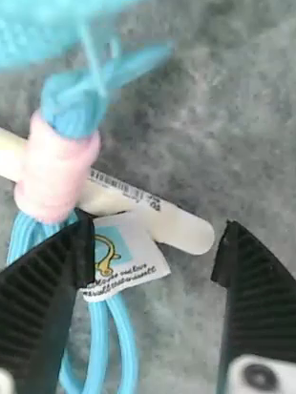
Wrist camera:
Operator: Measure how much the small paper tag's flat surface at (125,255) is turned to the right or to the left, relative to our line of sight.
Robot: Right by 8 deg
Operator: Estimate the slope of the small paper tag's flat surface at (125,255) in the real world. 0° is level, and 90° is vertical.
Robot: 37 deg
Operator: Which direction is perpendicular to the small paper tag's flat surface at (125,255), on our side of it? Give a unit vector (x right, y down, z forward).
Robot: x=0.19, y=-0.18, z=-0.97
